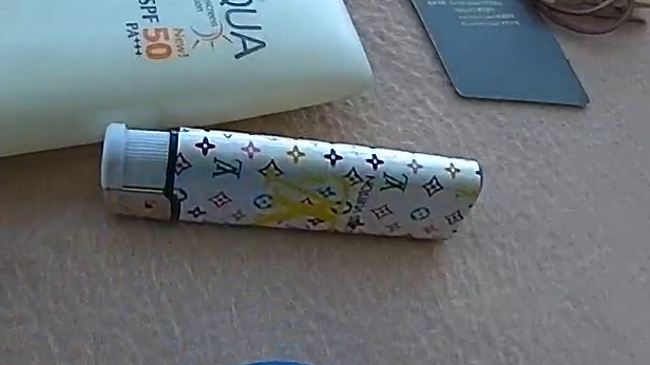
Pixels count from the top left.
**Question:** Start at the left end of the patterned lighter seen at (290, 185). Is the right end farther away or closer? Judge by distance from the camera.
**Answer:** farther away

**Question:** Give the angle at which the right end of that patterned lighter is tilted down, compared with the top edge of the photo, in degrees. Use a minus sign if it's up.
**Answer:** 6

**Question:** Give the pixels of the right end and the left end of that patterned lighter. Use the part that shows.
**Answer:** (479, 205) and (101, 167)

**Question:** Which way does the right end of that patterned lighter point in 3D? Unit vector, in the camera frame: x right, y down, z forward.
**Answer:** (0.96, 0.10, 0.27)

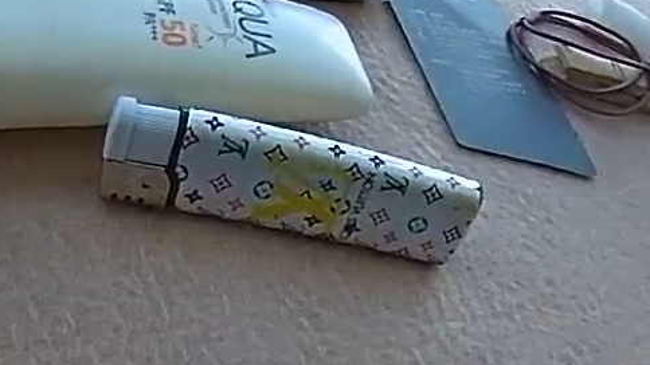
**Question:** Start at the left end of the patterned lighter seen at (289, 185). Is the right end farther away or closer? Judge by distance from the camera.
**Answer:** farther away

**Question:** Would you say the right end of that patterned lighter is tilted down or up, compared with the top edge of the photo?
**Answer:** down

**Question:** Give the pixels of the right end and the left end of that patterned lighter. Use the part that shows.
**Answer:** (475, 232) and (101, 148)

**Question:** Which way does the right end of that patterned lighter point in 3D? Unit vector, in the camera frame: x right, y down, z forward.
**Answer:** (0.93, 0.23, 0.29)

